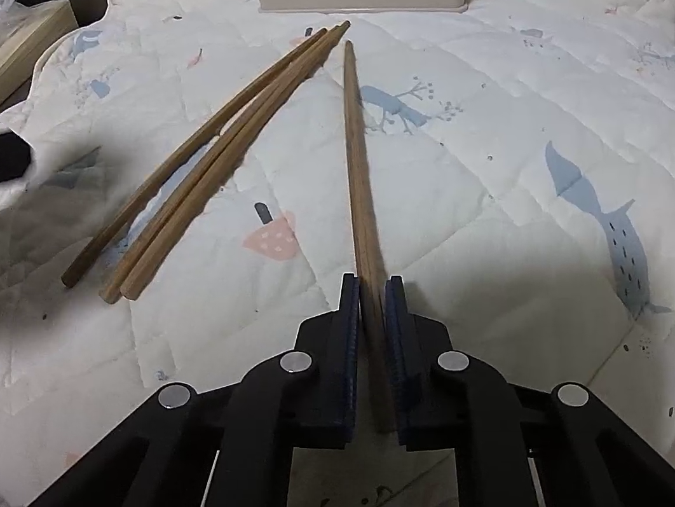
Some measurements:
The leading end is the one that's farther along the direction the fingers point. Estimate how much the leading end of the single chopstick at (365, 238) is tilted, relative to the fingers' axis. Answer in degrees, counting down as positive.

-31

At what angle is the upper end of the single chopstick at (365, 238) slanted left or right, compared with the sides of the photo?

6 degrees left

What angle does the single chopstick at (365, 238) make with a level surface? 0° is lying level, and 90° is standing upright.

1 degree

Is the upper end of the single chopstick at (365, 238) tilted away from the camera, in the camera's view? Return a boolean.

True

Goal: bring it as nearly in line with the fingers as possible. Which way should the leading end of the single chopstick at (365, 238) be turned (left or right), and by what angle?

Turn it 6 degrees right

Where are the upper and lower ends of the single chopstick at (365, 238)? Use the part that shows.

(346, 41) and (386, 433)

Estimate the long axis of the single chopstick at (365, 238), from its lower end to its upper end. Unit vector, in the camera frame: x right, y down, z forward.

(-0.03, -0.82, 0.57)

